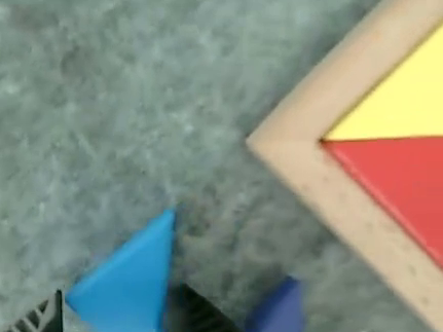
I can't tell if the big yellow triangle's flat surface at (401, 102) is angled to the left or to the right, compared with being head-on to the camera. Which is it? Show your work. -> Normal (right, down, forward): [0.16, 0.11, -0.98]
Result: Right
